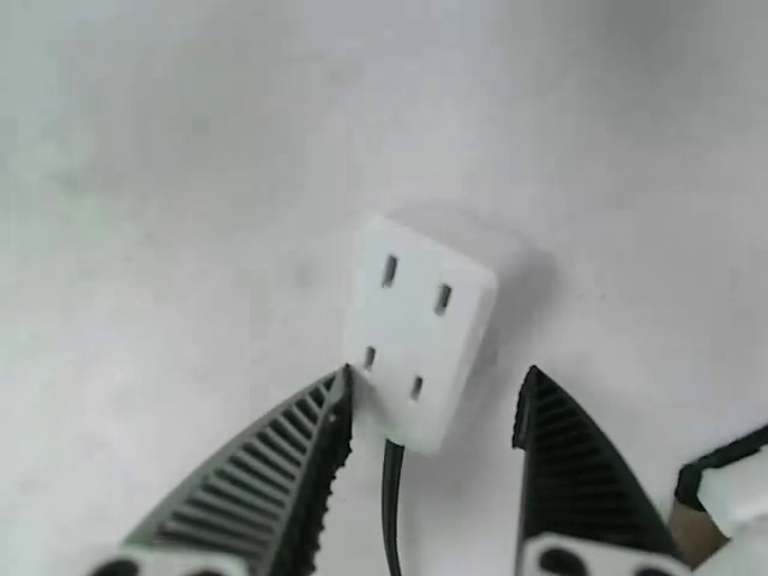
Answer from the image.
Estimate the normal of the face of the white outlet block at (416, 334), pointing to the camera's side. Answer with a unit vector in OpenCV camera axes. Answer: [-0.53, 0.24, -0.81]
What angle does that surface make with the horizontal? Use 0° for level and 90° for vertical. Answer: 29°
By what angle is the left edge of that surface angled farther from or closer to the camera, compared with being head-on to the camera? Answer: farther from the camera by 31°
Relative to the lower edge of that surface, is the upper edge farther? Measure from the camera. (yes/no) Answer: no
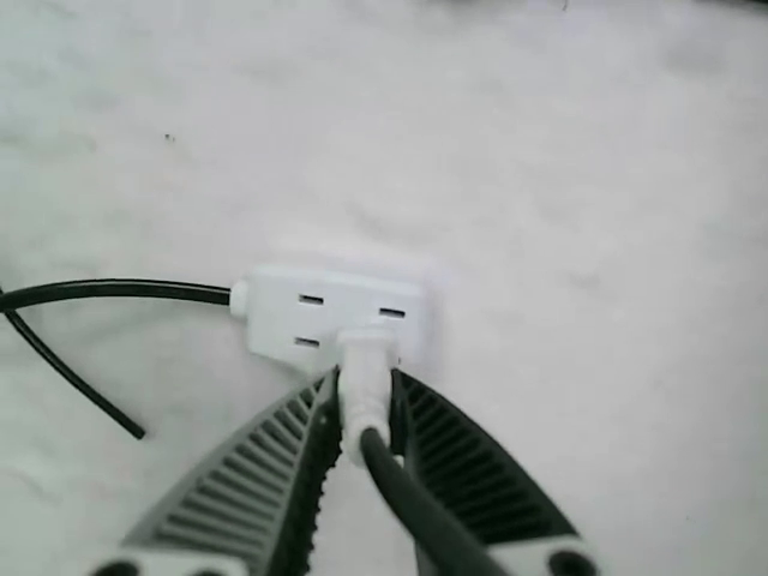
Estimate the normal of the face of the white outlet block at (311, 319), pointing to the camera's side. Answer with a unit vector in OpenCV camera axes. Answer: [-0.15, 0.16, -0.97]
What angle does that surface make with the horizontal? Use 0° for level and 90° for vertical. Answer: 1°
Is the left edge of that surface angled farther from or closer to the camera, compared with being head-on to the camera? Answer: farther from the camera
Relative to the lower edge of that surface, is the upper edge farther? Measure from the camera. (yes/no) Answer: no
